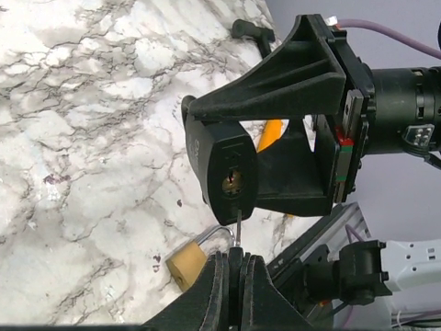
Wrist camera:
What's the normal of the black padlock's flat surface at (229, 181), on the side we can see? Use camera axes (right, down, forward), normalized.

[0.25, 0.53, -0.81]

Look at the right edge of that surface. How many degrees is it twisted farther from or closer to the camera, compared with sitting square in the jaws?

Farther by 19 degrees.

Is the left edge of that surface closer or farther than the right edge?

Closer.

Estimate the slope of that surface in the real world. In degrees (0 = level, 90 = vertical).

59 degrees.

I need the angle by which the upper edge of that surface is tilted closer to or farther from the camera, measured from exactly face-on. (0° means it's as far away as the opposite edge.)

Closer by 36 degrees.

